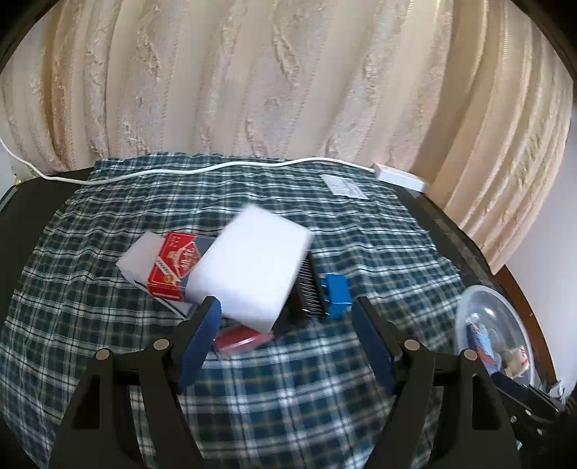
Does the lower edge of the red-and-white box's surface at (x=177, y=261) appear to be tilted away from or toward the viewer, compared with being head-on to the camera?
Toward
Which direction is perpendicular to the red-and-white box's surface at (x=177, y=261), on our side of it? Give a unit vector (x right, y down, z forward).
(0.19, -0.73, -0.66)
